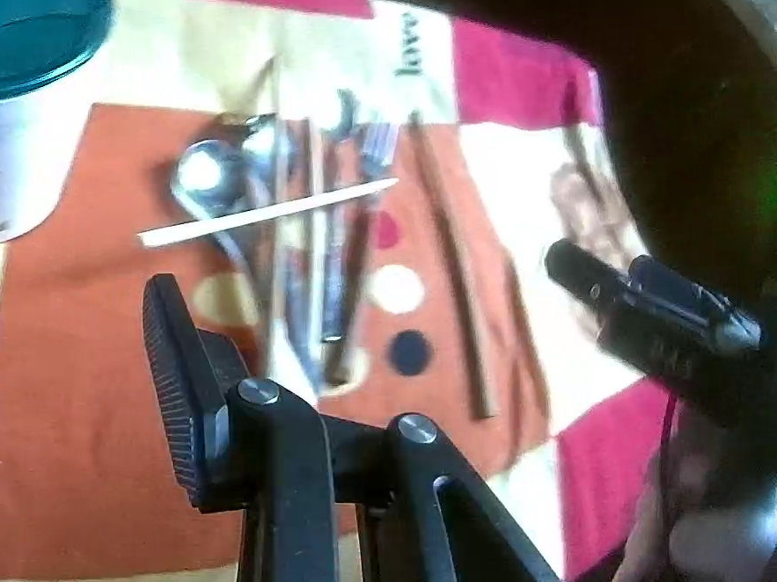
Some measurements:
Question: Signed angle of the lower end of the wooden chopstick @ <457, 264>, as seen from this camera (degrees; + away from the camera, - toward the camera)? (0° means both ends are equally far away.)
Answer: -29

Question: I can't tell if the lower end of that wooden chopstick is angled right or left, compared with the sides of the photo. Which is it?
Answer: right

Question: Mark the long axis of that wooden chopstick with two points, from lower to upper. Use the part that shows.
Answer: <486, 419> and <409, 114>

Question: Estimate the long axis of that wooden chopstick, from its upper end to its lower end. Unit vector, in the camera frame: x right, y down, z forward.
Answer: x=0.18, y=0.88, z=-0.44

